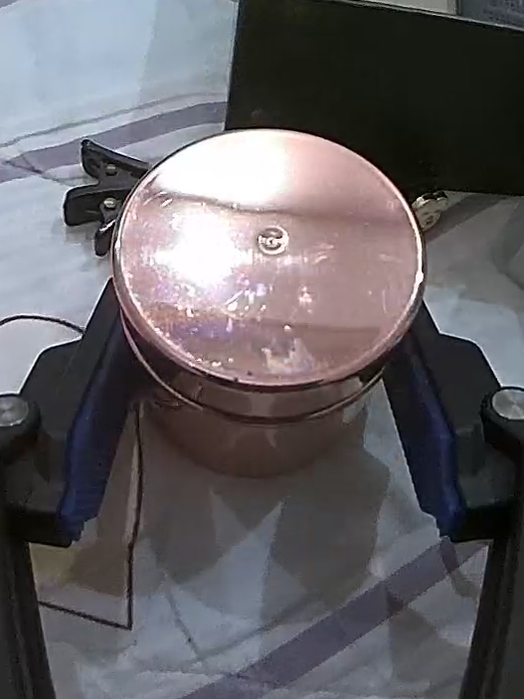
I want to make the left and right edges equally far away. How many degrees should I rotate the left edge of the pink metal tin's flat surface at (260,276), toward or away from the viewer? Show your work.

Normal (right, down, forward): [-0.01, -0.32, -0.95]
Result: turn it toward the viewer by 1 deg

